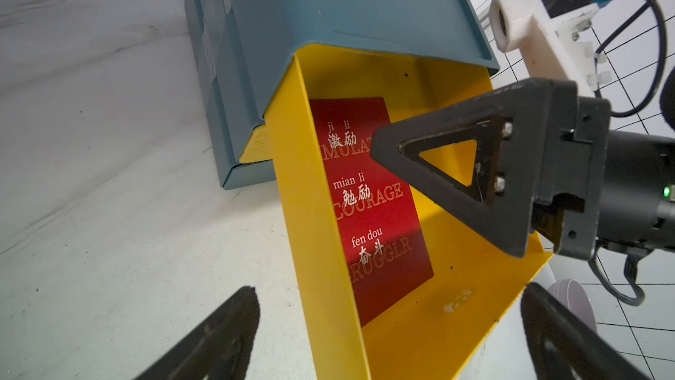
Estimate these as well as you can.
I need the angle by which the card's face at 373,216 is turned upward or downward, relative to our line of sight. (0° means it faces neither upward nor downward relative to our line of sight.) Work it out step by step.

Normal (right, down, forward): [0.52, -0.13, -0.84]
Result: 5 degrees up

